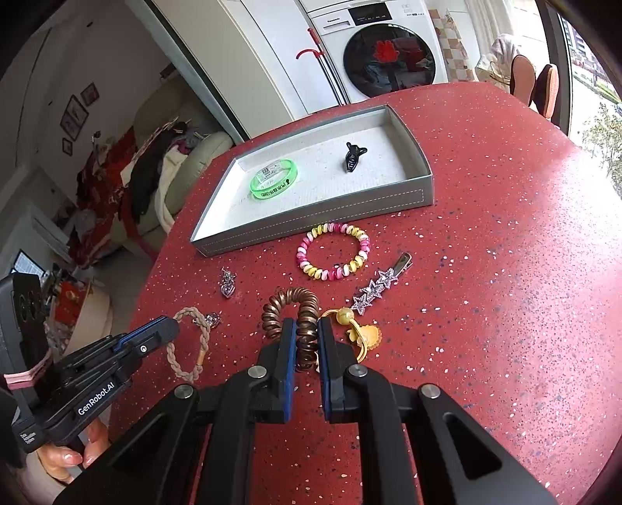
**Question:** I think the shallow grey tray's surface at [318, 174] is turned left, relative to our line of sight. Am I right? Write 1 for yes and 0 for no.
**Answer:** 1

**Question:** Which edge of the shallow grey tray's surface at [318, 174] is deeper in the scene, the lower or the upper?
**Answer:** upper

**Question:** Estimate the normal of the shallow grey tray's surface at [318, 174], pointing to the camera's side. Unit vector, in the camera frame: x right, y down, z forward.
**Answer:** (-0.39, -0.58, -0.72)

